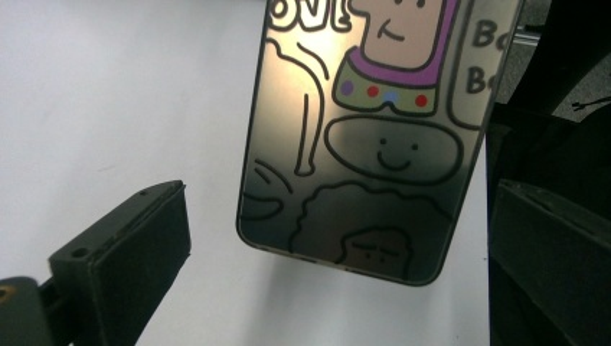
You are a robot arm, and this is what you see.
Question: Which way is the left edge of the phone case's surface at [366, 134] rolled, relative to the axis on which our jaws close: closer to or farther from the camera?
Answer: Farther from the camera.

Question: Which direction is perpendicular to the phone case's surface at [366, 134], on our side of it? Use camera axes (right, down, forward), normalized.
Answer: [-0.15, 0.20, -0.97]

